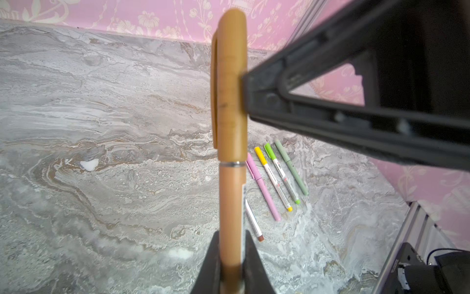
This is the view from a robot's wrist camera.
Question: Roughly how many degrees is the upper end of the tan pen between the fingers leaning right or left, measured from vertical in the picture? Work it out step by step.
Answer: Ends: upper (226, 8); lower (233, 293)
Result: 2 degrees left

